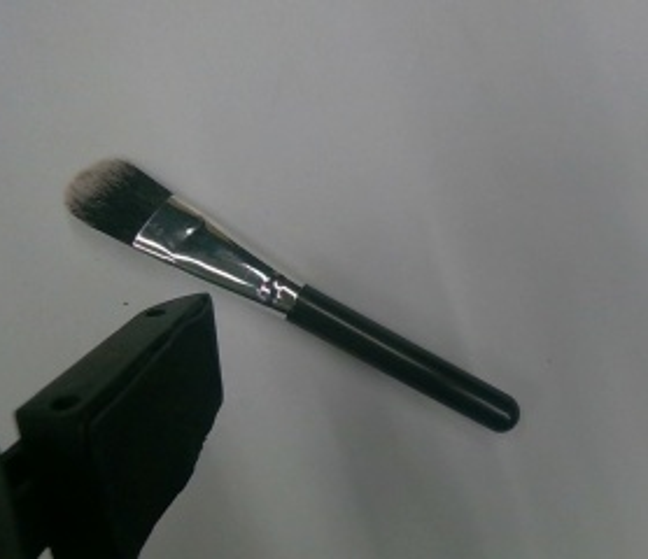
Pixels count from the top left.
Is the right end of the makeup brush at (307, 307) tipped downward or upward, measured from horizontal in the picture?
Downward

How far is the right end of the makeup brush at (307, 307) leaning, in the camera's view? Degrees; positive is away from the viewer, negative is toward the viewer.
-4

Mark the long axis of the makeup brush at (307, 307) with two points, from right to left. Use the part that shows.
(516, 422) and (74, 178)

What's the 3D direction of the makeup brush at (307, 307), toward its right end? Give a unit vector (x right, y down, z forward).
(0.87, 0.49, -0.05)

